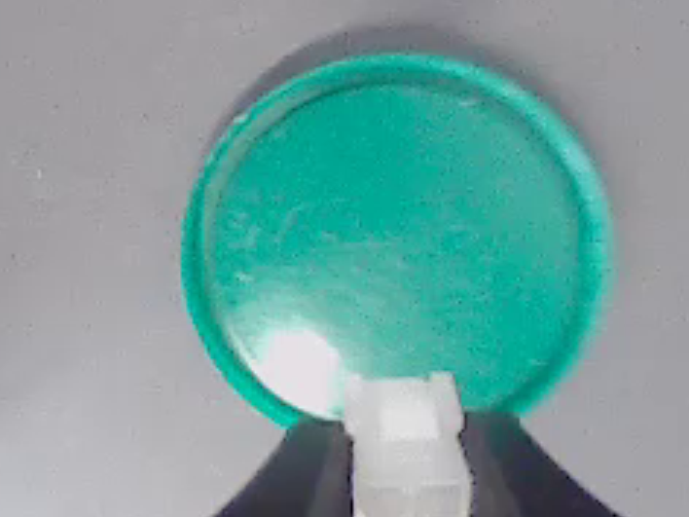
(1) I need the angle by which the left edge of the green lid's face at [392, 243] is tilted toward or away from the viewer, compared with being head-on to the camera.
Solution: Toward by 6°.
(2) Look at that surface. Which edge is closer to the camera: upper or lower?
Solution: Upper.
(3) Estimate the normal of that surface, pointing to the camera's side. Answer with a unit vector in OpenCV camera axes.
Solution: (0.05, 0.23, -0.97)
